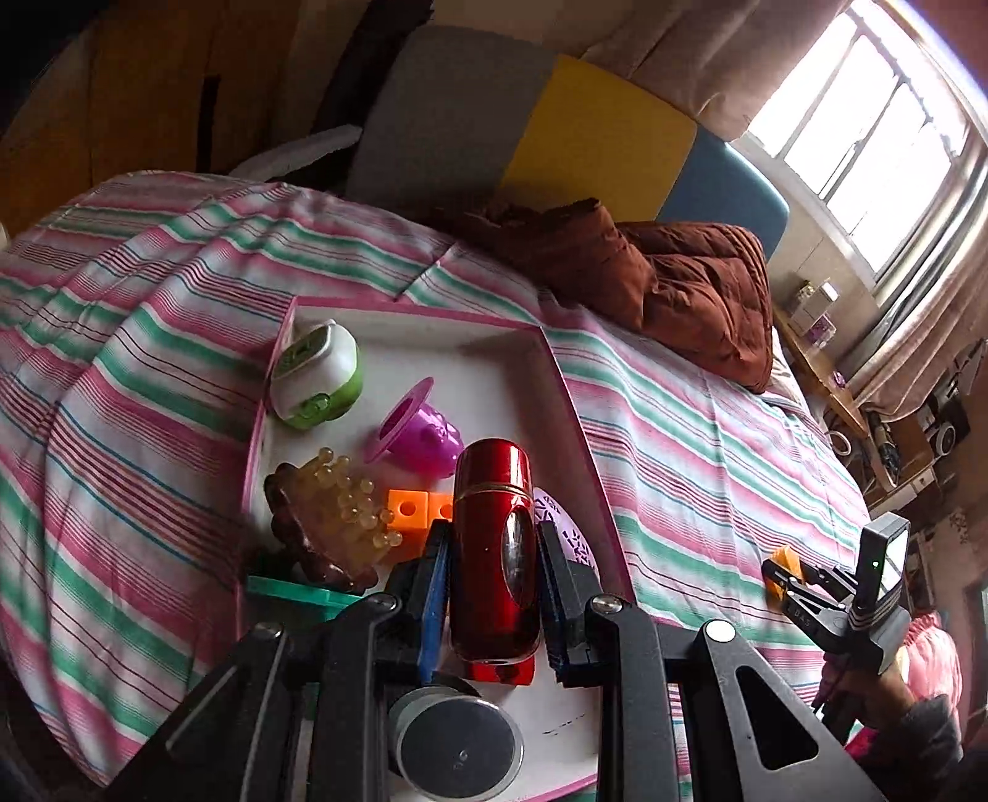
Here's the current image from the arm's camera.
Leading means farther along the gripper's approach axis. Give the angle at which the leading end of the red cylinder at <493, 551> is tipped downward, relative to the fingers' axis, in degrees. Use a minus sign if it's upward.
-38

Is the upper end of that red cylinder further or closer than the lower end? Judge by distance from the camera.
further

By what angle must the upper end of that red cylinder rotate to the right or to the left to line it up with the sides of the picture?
turn it left by 1°

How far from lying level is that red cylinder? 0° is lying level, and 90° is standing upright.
1°

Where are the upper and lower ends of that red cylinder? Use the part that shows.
<494, 438> and <491, 663>

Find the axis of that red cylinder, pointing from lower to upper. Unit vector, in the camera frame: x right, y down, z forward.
x=0.01, y=-0.75, z=0.66

